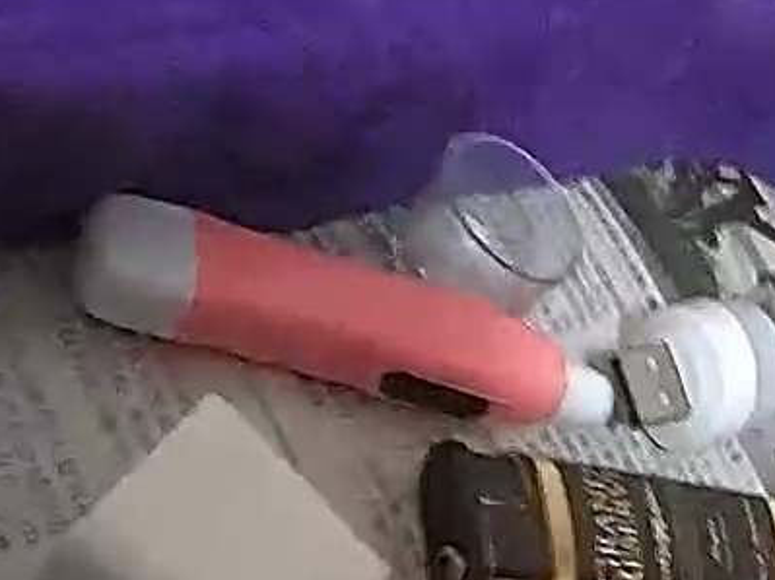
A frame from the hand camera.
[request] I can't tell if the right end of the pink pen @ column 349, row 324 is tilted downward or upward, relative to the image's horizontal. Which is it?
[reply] Downward.
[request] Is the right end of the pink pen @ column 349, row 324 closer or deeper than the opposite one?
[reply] Deeper.
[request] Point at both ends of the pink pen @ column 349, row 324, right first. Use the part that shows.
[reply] column 614, row 405 and column 78, row 251
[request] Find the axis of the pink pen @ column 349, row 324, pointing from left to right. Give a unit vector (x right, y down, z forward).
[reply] (0.85, 0.23, 0.48)
